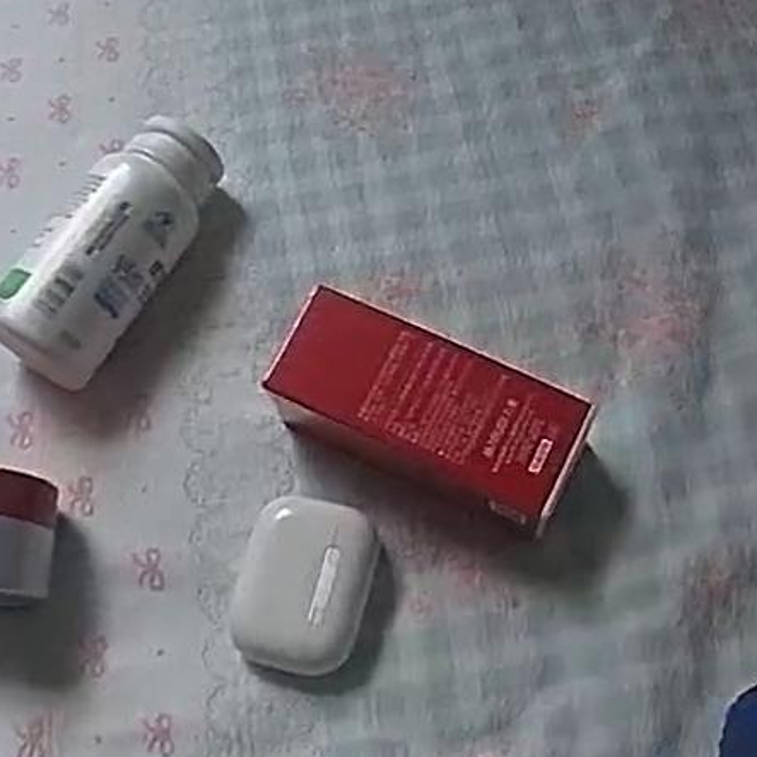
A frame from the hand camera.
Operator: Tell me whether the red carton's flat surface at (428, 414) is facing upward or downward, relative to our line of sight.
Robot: Up.
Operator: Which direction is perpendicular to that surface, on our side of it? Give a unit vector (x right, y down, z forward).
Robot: [-0.10, -0.32, -0.94]
